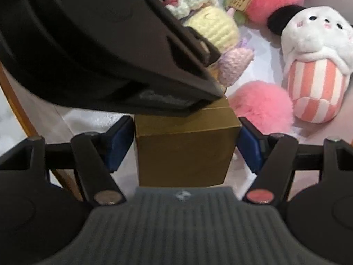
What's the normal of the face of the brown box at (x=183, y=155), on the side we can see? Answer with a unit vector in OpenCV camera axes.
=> [0.13, 0.67, -0.73]
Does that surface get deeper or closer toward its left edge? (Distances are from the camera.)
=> closer
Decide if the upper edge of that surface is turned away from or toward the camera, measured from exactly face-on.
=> toward
